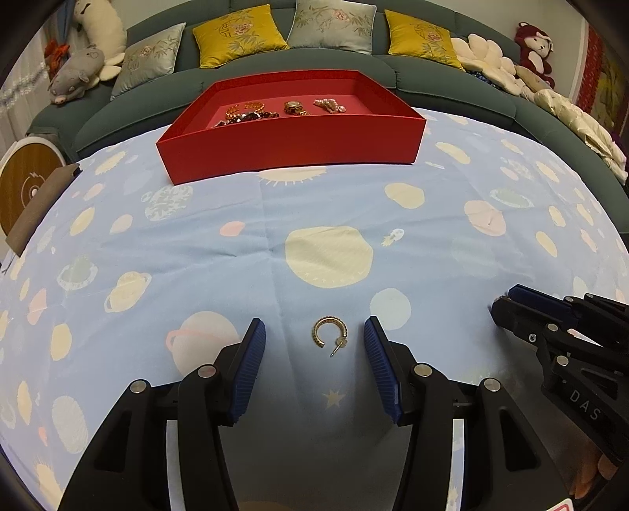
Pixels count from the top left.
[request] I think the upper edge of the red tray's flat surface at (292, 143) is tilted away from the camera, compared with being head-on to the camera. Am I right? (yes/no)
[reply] no
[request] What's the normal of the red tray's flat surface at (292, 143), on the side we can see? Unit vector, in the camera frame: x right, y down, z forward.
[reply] x=0.11, y=0.82, z=-0.56
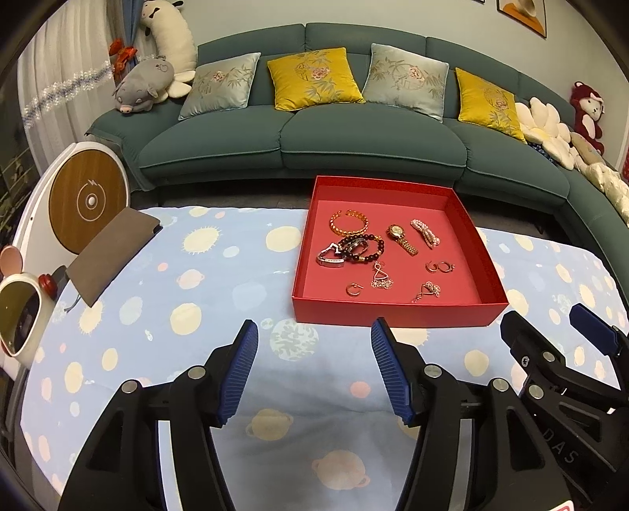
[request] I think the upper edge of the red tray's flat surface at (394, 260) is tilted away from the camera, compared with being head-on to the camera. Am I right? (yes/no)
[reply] yes
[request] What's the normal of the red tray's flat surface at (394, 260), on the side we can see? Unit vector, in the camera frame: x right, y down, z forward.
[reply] x=-0.02, y=-0.68, z=-0.73
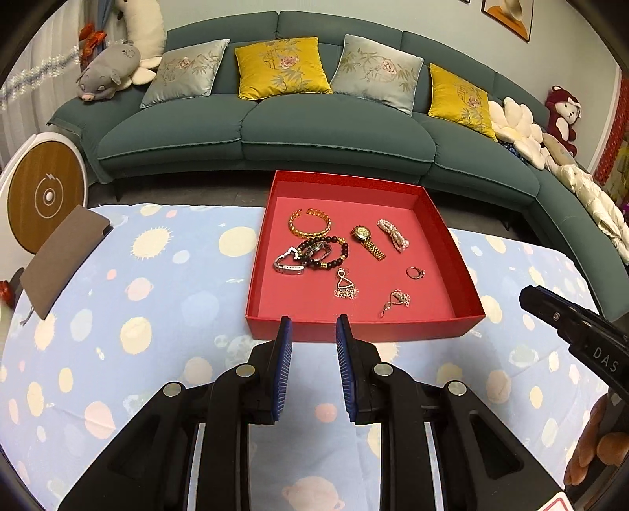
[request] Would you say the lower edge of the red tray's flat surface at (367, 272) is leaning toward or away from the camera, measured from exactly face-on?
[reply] toward
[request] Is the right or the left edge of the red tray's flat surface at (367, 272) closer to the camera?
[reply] left
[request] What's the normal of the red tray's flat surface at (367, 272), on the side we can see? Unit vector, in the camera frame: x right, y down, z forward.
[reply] x=0.10, y=-0.65, z=-0.75
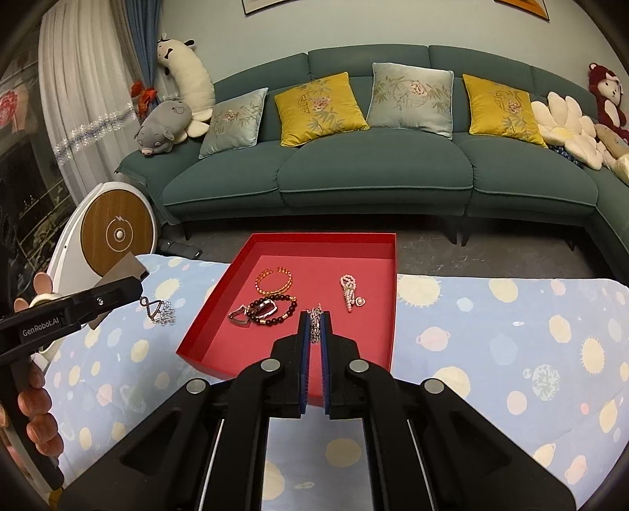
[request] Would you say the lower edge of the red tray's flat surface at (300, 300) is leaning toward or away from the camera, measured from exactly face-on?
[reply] toward
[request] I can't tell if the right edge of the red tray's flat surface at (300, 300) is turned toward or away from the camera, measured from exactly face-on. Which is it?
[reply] toward
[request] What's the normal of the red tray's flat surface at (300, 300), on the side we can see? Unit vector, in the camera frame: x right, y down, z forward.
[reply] x=-0.18, y=-0.75, z=-0.64
